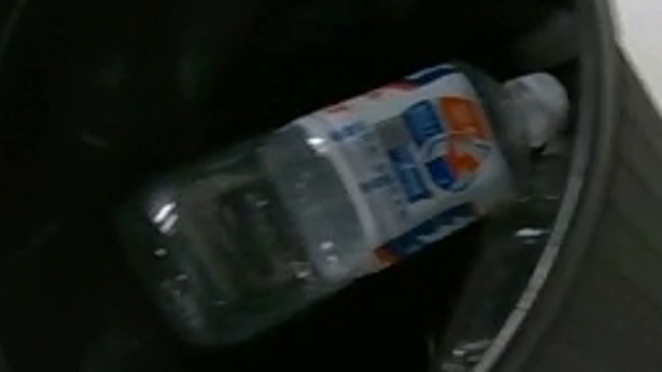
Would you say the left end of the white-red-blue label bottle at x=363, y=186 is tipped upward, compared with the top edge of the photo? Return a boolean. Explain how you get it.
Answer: Ends: left x=151, y=292; right x=563, y=87
Result: false
